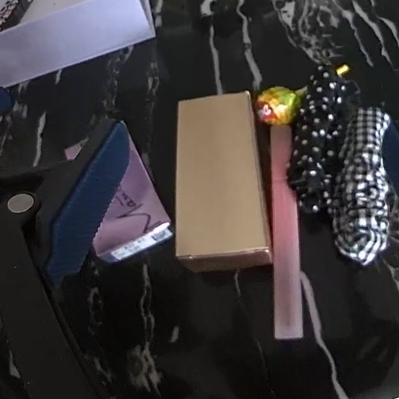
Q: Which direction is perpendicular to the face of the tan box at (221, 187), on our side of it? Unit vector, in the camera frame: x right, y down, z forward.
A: (-0.24, -0.39, -0.89)
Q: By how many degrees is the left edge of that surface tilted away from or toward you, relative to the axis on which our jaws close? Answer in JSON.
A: {"direction": "away", "degrees": 7}
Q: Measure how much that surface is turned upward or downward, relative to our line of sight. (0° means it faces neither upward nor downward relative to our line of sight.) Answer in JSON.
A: {"direction": "up", "degrees": 25}
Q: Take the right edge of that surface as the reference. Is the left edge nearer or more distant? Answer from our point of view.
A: more distant
